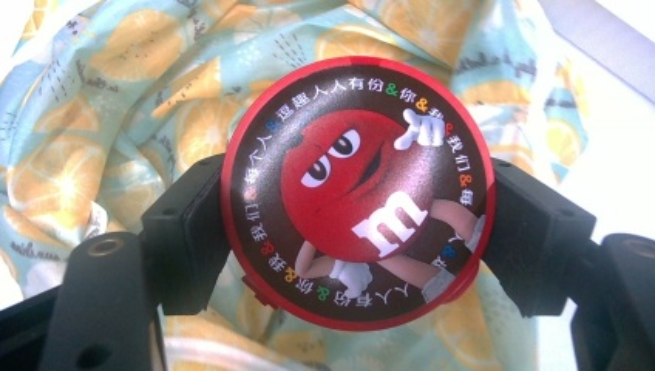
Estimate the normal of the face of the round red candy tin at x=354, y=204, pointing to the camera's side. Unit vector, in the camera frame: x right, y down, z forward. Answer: x=-0.02, y=0.04, z=-1.00
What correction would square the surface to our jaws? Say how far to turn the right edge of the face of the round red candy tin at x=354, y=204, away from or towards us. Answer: Turn it 1° away from us
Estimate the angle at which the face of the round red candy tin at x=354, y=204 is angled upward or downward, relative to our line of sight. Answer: 5° down
